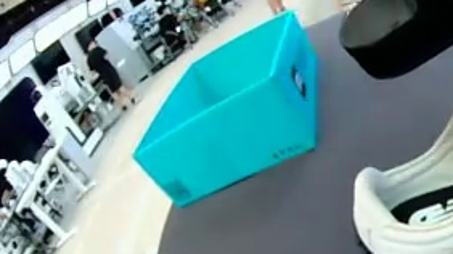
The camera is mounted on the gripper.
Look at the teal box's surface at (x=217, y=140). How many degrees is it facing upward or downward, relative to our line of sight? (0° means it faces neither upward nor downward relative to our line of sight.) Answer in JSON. {"direction": "down", "degrees": 39}
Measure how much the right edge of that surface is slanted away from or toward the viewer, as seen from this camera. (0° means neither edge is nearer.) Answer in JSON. {"direction": "toward", "degrees": 13}
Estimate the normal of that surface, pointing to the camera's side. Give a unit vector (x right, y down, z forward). [-0.17, 0.58, -0.80]
